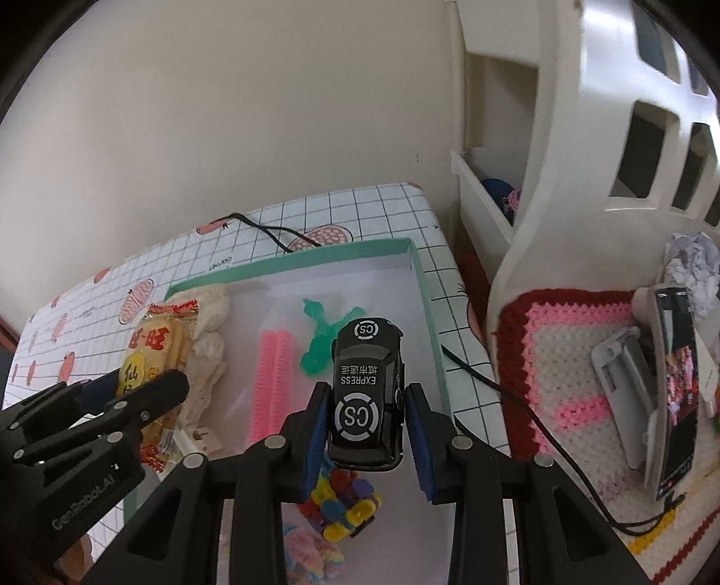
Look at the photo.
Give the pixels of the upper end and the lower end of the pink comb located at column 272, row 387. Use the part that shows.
column 282, row 329 and column 265, row 445

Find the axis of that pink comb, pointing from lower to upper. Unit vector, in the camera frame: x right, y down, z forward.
(0.02, -0.79, 0.62)

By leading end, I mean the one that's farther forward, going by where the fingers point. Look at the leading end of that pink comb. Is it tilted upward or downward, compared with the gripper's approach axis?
upward

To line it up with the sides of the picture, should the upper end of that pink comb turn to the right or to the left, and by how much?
turn it 8 degrees to the left

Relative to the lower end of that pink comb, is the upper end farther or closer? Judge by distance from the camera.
farther

